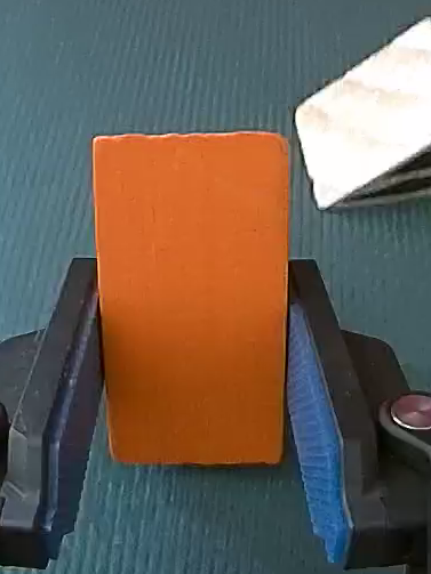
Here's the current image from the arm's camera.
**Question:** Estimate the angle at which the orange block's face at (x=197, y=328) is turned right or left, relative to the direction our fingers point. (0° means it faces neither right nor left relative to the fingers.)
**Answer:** 1° left

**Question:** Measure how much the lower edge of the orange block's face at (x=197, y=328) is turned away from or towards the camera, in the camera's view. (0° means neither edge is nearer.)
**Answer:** 26° away

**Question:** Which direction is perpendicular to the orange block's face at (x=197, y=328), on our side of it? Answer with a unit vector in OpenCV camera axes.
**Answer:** [0.02, 0.38, -0.92]

